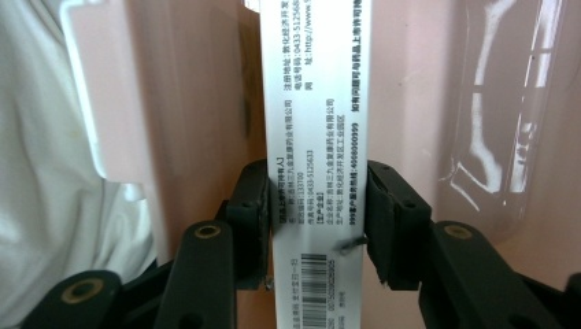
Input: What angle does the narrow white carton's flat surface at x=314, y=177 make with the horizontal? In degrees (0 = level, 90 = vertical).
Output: 3 degrees.
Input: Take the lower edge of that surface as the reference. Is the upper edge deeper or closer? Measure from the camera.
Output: Closer.
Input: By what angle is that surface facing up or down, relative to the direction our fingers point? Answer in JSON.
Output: {"direction": "up", "degrees": 4}
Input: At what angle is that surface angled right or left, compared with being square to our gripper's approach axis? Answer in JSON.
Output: {"direction": "left", "degrees": 5}
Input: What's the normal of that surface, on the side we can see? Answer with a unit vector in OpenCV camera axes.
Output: x=-0.08, y=0.24, z=-0.97
